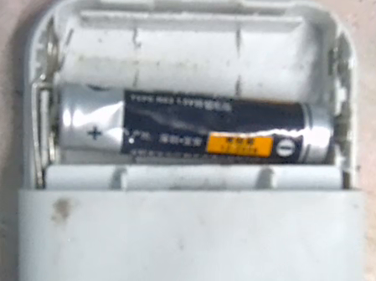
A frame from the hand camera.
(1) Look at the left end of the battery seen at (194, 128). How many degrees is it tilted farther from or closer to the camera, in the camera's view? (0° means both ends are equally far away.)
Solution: Closer by 7 degrees.
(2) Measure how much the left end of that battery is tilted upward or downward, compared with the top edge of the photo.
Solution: Up by 4 degrees.
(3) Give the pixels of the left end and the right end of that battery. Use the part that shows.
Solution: (56, 118) and (333, 138)
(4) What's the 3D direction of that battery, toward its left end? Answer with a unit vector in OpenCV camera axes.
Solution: (-0.99, -0.06, -0.11)
